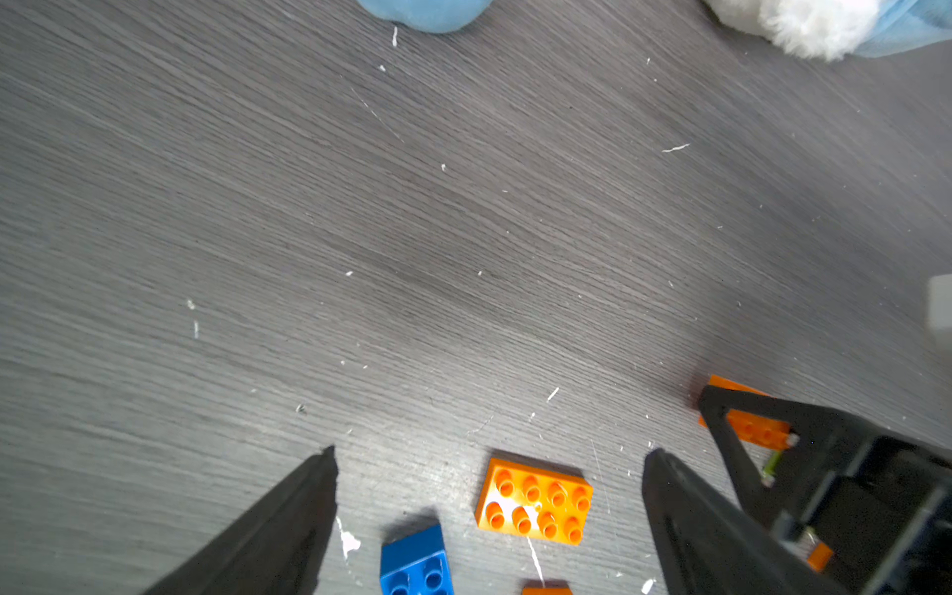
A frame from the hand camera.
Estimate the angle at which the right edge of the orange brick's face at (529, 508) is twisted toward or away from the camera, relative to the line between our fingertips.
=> Away from the camera by 16°
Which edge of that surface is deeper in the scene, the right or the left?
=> The right edge
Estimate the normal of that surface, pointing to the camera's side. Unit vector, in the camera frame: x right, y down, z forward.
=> (0.25, -0.05, -0.97)
